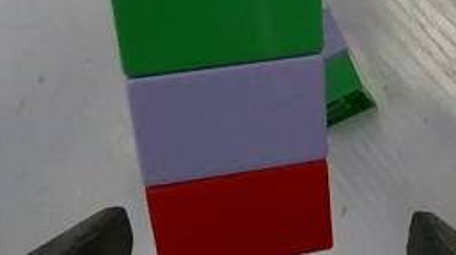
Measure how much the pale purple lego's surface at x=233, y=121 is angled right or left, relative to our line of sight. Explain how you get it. Normal (right, down, forward): (0.09, 0.39, -0.91)
Result: right by 6 degrees
